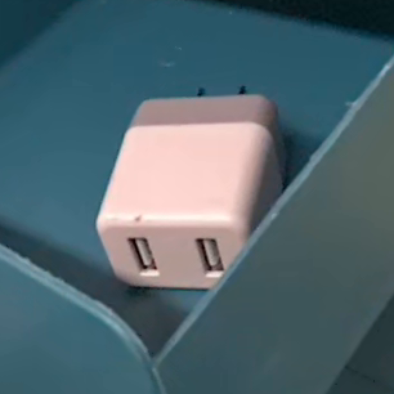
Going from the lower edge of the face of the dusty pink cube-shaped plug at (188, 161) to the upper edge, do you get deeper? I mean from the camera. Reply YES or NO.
YES
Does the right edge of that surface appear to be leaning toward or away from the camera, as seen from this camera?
toward
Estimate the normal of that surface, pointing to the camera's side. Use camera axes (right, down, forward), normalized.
(-0.25, -0.70, -0.67)
